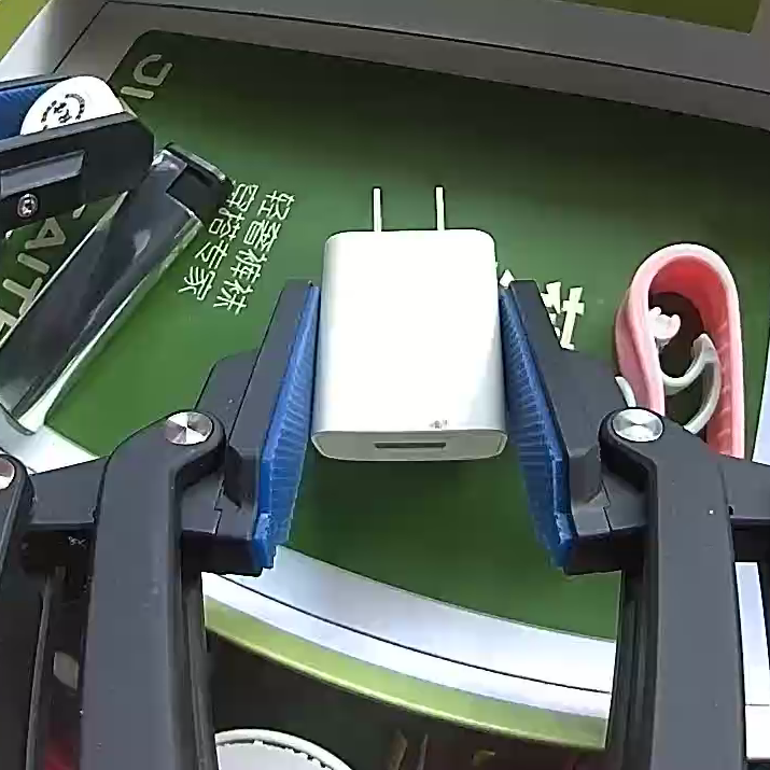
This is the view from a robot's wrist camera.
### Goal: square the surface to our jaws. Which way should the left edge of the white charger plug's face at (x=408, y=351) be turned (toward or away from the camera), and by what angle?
turn it toward the camera by 4 deg

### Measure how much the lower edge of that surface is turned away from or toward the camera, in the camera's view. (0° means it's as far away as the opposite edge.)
toward by 18 deg

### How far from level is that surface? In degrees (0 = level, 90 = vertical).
4 deg

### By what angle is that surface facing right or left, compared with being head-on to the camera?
left by 3 deg

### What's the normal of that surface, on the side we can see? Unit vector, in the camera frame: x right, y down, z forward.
(-0.08, -0.25, -0.96)

